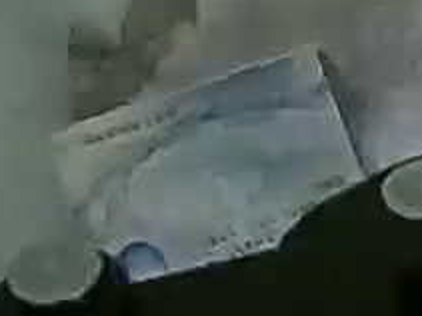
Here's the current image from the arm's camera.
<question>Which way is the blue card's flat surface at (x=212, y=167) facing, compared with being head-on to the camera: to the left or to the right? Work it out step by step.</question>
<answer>Normal (right, down, forward): [-0.33, -0.06, -0.94]
Result: To the left.</answer>
